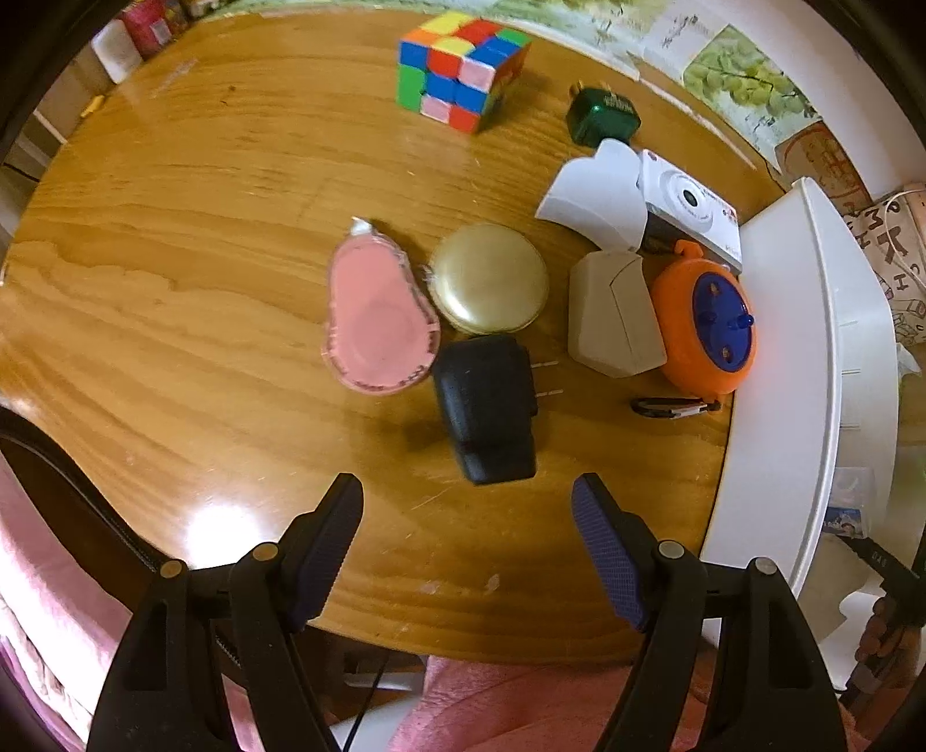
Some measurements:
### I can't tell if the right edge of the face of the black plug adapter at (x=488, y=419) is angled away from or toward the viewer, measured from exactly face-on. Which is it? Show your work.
Normal (right, down, forward): [0.12, -0.09, -0.99]
Result: Away.

